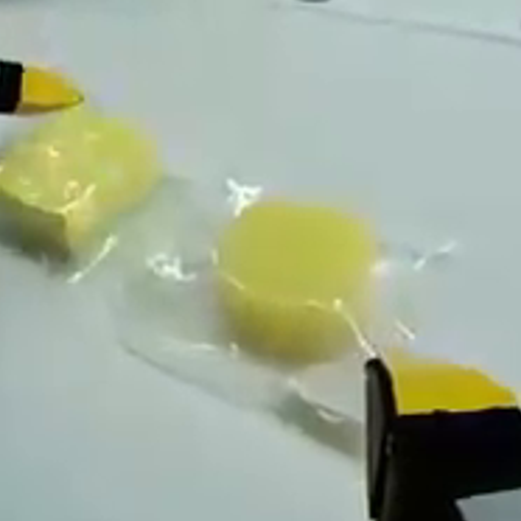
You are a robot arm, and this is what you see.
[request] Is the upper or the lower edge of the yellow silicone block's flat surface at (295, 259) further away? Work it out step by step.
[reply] Normal (right, down, forward): (-0.14, -0.59, -0.79)
Result: upper
